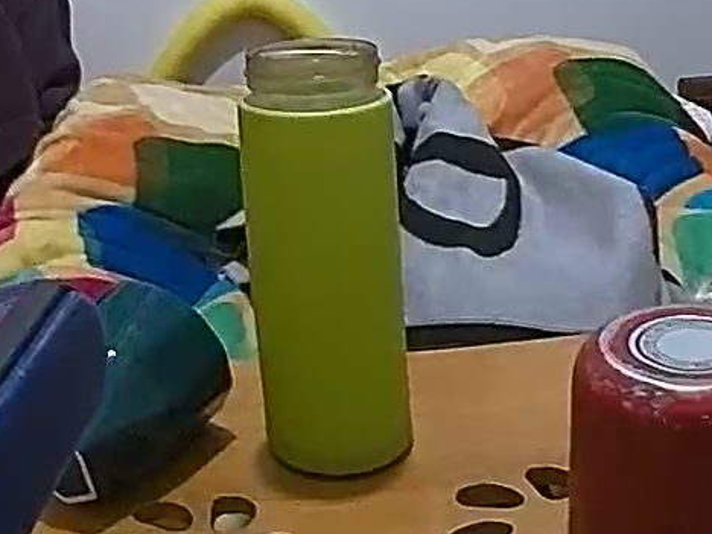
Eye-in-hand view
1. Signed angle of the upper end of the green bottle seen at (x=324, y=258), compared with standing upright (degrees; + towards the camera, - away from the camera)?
-1
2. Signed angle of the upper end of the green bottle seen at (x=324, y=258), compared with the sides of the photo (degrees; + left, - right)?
2
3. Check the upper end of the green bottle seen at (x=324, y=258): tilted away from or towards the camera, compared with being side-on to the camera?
Towards the camera
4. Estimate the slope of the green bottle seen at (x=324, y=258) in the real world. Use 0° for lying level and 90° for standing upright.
88°
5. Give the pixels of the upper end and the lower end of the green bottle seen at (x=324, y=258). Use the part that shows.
(x=320, y=36) and (x=335, y=479)
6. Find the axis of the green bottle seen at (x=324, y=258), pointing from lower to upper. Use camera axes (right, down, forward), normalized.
x=-0.01, y=-0.93, z=-0.37
